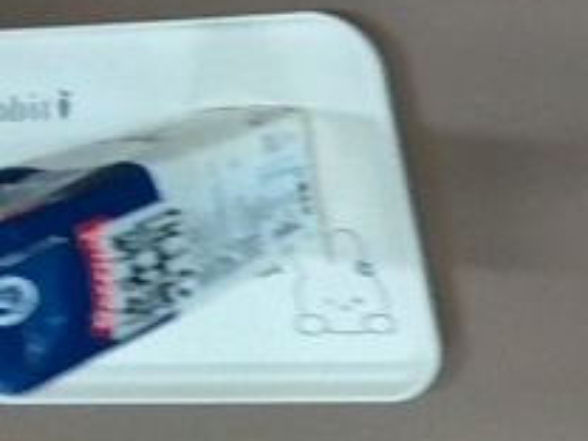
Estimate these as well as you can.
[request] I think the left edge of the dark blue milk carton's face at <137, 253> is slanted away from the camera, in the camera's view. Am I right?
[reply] No.
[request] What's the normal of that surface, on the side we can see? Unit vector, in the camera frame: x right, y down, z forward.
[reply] (0.81, -0.02, -0.58)
